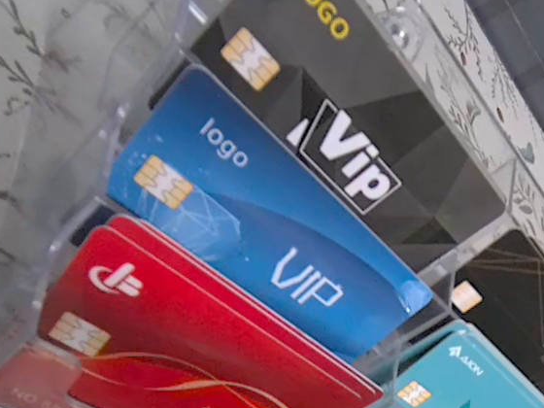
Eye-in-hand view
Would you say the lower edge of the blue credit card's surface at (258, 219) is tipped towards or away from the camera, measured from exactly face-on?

Away from the camera

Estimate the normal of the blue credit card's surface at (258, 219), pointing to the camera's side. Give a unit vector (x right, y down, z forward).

x=0.06, y=0.59, z=-0.80

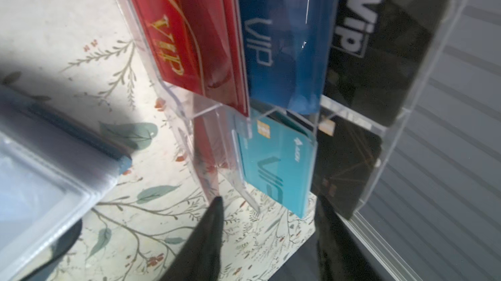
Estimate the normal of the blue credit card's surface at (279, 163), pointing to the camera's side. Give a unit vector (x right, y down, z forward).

x=-0.57, y=0.68, z=-0.46

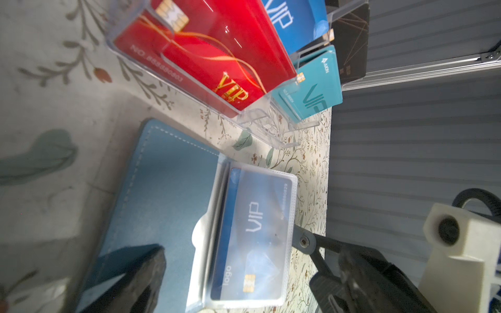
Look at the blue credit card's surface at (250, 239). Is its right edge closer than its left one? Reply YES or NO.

NO

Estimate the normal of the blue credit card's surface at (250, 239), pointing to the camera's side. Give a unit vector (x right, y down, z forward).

x=0.43, y=-0.07, z=-0.90

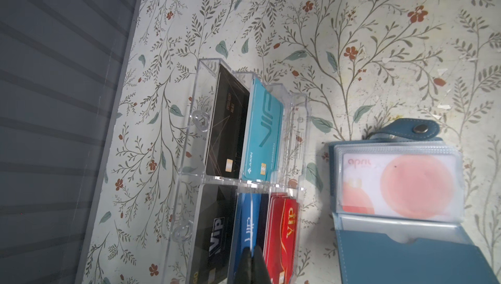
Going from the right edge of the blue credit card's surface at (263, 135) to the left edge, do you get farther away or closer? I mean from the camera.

Closer

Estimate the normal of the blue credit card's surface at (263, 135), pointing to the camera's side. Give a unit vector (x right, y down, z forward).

x=0.78, y=-0.02, z=-0.63

